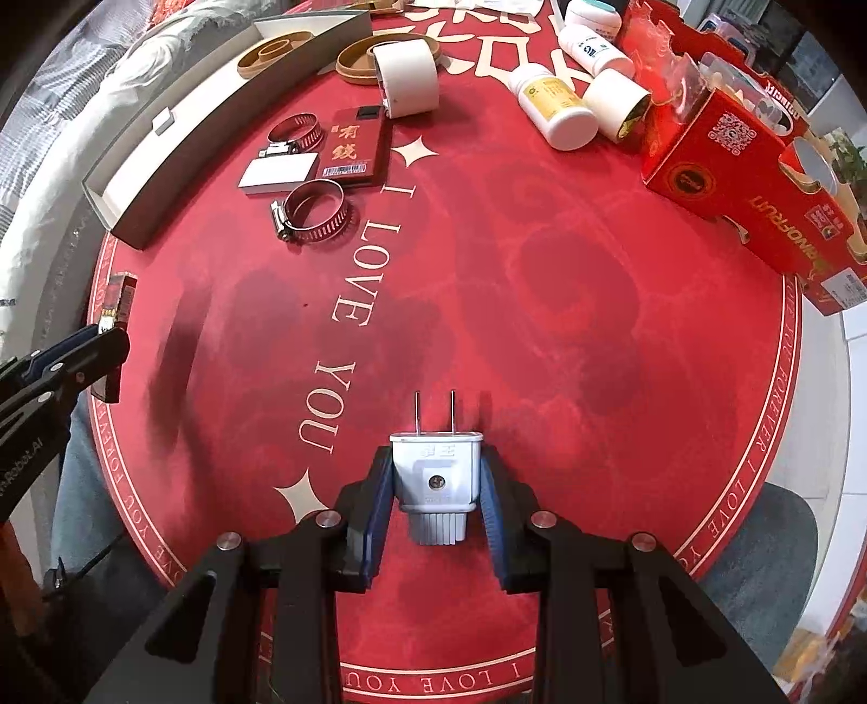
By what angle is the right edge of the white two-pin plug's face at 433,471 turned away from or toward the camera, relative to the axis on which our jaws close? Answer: 3° toward
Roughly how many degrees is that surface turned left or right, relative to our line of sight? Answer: 4° left
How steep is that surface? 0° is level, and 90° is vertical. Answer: 2°
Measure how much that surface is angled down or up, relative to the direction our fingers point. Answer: 23° up
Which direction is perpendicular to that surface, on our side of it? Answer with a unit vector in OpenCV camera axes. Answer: x=-0.06, y=-0.20, z=-0.98
